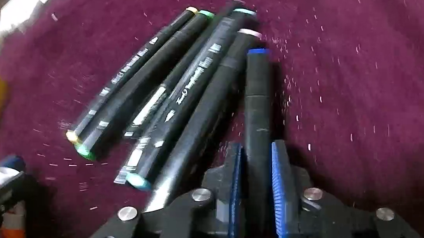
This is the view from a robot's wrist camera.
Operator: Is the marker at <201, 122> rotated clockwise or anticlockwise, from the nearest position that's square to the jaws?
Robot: clockwise
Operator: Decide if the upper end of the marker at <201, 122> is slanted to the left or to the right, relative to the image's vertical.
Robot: right
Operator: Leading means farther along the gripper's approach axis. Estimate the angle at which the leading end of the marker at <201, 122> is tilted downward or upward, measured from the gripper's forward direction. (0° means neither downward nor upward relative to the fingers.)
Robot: up by 44 deg
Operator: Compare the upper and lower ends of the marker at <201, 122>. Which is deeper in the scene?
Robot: upper
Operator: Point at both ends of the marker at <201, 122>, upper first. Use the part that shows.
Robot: <254, 30> and <153, 215>
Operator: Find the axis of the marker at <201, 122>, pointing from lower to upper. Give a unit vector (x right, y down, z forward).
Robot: (0.45, -0.84, 0.31)
